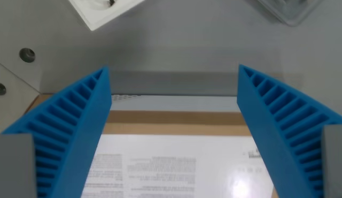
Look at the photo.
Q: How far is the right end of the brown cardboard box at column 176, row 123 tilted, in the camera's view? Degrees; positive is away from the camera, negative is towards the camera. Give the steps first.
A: Ends: right column 250, row 125; left column 104, row 122
Axis, left to right (right, down, forward): (1.00, 0.02, -0.01)
Result: 1
